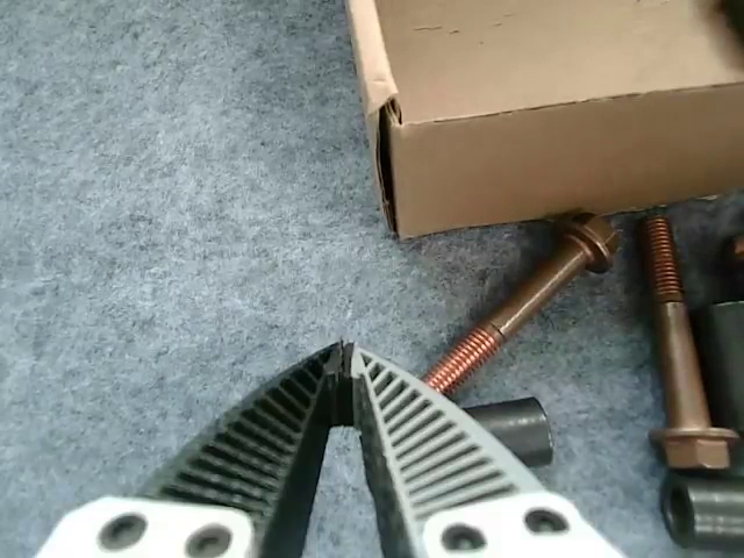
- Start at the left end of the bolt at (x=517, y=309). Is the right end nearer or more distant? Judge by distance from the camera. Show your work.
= Ends: right (x=610, y=222); left (x=431, y=389)
Axis, left to right (right, down, forward): (0.74, -0.66, 0.13)
Result: more distant
